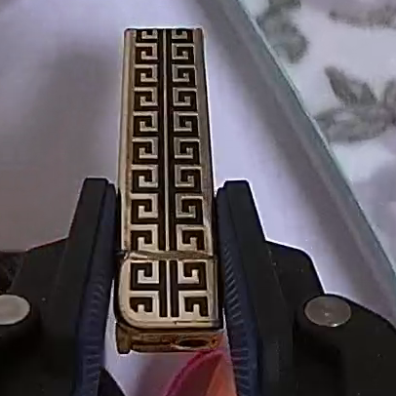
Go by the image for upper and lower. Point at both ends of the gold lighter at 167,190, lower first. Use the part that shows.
171,351 and 163,27

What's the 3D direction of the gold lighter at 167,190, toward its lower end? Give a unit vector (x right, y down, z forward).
x=0.05, y=0.83, z=-0.56

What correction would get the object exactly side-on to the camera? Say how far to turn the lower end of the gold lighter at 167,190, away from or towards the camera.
Turn it 38° away from the camera

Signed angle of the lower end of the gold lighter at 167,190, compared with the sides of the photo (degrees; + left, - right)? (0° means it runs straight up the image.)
-1

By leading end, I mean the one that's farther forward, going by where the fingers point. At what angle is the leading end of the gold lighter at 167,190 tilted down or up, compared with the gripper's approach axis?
26° up

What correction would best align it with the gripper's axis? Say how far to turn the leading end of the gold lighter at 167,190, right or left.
Turn it 1° right

